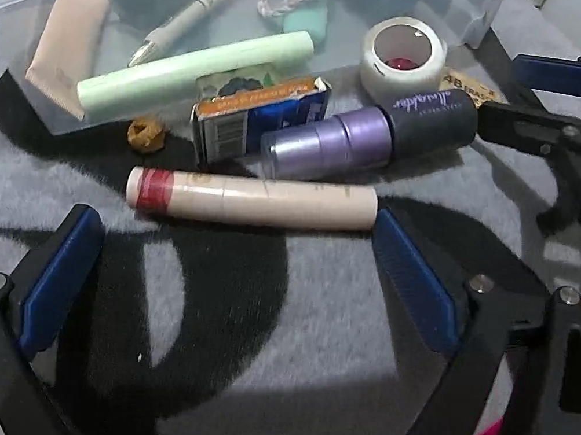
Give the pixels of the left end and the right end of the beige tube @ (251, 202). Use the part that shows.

(126, 187) and (377, 209)

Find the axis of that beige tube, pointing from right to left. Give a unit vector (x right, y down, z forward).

(-0.99, -0.08, -0.14)

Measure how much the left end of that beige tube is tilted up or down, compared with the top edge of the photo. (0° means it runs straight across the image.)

5 deg up.

